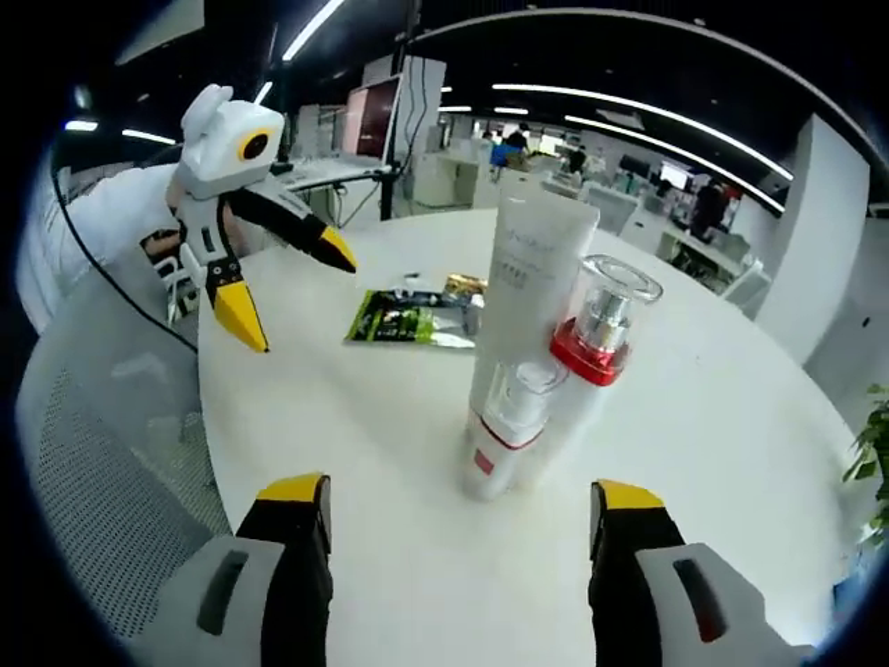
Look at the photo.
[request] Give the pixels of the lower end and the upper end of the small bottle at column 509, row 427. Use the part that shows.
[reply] column 476, row 498 and column 538, row 354
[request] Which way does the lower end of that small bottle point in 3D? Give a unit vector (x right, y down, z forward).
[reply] (-0.14, 0.84, 0.52)
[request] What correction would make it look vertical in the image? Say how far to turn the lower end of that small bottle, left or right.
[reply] Turn it 23 degrees right
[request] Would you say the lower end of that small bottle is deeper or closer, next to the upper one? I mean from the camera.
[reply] Deeper
